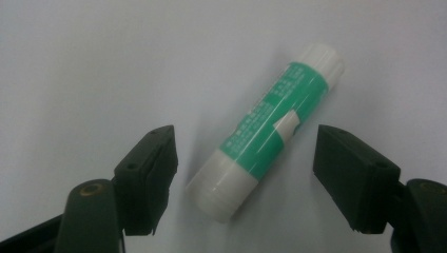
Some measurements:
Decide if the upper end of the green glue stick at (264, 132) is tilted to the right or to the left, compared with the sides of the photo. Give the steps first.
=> Ends: upper (331, 48); lower (201, 210)
Result: Right.
